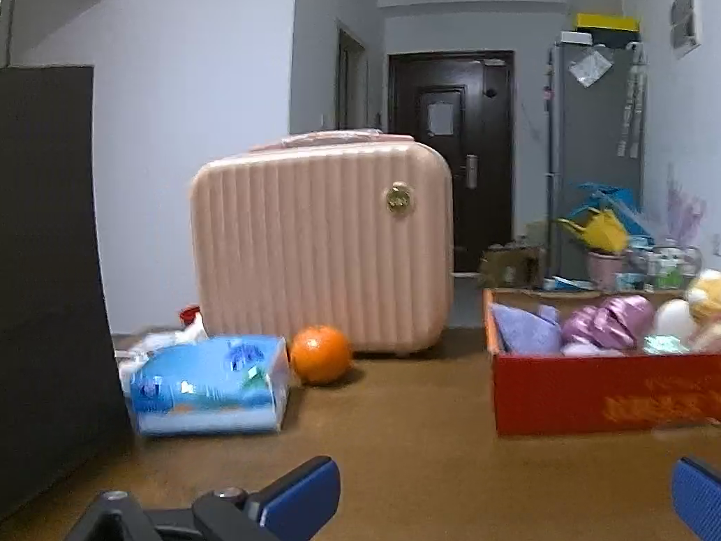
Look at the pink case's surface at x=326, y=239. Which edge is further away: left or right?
left
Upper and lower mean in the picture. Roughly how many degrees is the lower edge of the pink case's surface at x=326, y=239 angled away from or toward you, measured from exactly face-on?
7 degrees away
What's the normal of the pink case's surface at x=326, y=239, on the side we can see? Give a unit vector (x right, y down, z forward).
x=-0.22, y=0.18, z=-0.96
